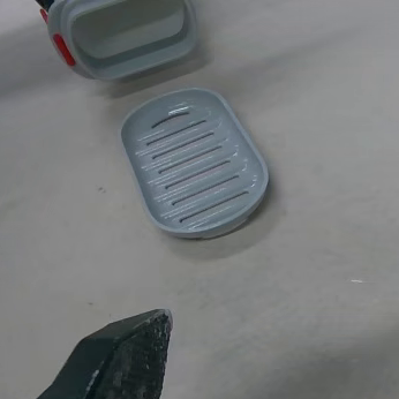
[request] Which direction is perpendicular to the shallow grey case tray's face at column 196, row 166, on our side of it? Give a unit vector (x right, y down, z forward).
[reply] x=-0.29, y=-0.65, z=-0.70
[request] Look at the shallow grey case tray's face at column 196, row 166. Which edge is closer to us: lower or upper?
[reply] The lower edge
